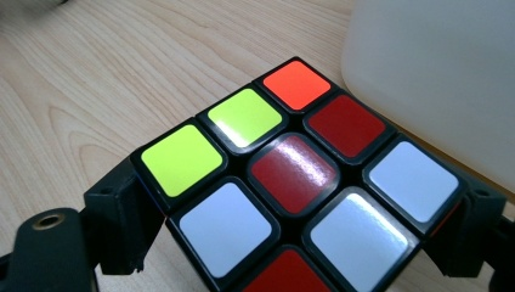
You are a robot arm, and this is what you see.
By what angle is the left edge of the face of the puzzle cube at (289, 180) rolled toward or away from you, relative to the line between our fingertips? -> away from me by 1°
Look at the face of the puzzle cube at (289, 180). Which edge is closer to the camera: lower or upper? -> the lower edge
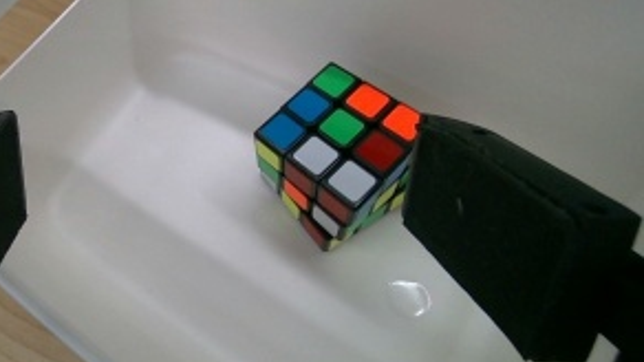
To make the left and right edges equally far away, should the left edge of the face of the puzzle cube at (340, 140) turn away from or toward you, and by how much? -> turn it away from me by 7°
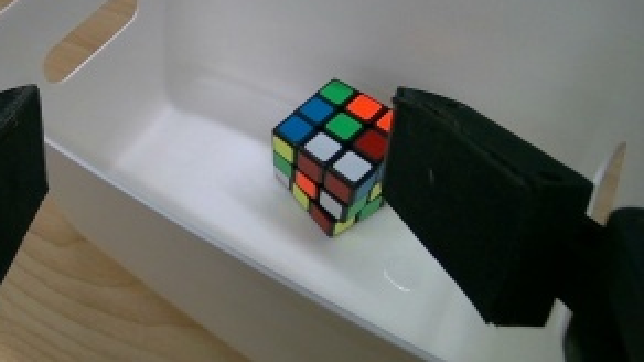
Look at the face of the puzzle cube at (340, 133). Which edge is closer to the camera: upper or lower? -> the lower edge
